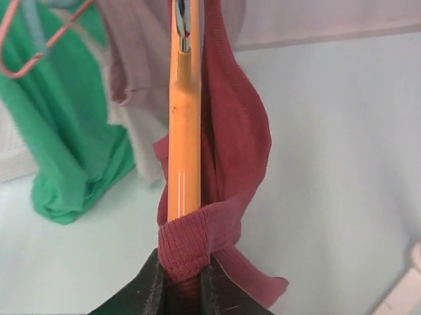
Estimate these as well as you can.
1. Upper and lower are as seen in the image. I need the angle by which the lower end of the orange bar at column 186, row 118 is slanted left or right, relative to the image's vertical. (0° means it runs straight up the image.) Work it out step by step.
Ends: lower column 182, row 221; upper column 189, row 0
Result: Left by 2°.
